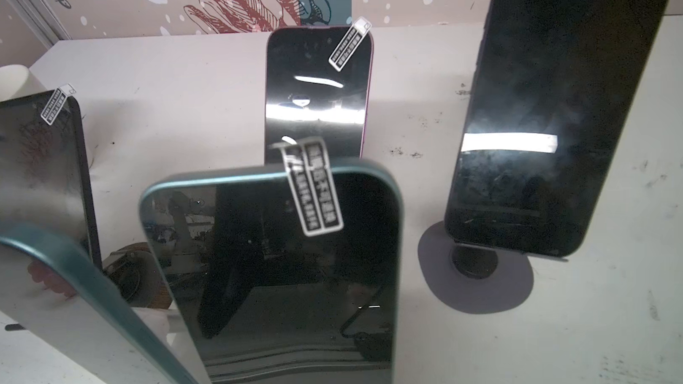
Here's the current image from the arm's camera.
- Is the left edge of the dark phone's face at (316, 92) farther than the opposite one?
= yep
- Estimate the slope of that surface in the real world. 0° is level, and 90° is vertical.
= 46°
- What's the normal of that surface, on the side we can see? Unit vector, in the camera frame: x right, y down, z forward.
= x=-0.13, y=0.09, z=-0.99
